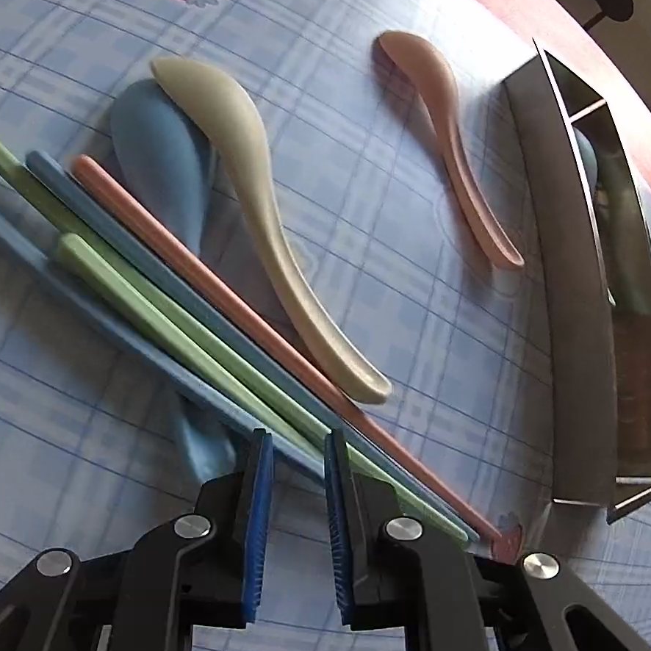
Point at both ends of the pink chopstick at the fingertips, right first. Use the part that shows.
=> (501,540) and (73,160)
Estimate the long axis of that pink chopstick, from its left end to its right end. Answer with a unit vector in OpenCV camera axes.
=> (0.69, 0.65, 0.32)
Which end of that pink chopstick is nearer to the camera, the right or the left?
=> left
